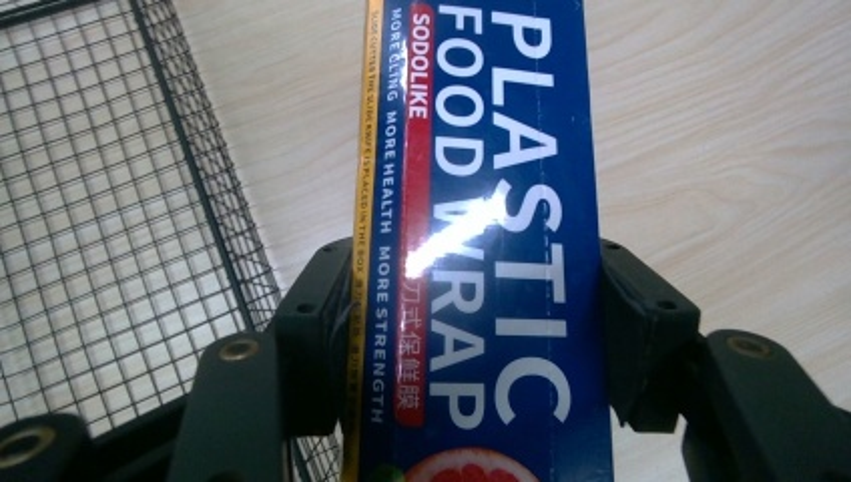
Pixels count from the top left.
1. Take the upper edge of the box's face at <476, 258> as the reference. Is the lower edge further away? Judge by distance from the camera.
No.
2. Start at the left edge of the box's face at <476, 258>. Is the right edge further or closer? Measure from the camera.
Further.
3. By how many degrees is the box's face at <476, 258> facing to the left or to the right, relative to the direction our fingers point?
Right by 7 degrees.
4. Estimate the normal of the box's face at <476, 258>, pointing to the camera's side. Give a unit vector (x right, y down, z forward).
[0.11, -0.25, -0.96]
